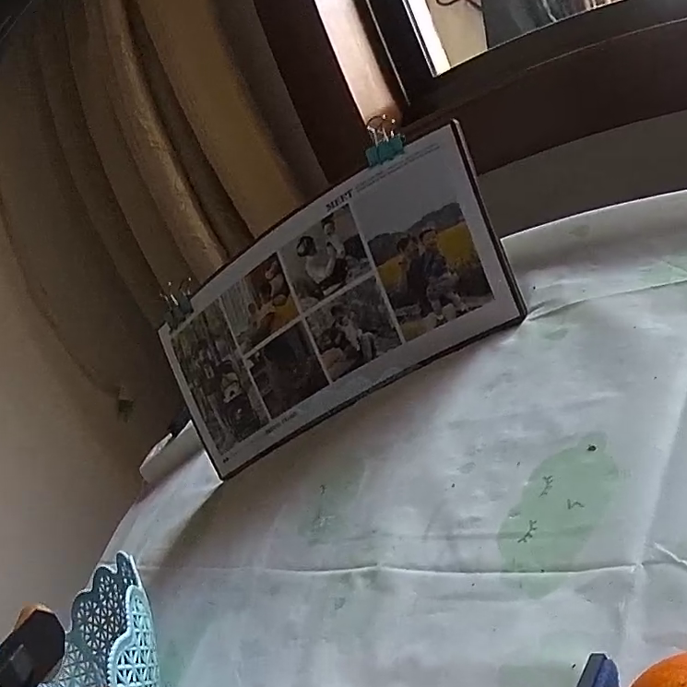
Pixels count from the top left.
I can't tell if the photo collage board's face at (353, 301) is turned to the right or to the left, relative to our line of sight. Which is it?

Left.

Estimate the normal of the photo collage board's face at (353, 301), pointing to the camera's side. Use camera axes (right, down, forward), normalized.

(-0.46, 0.18, -0.87)

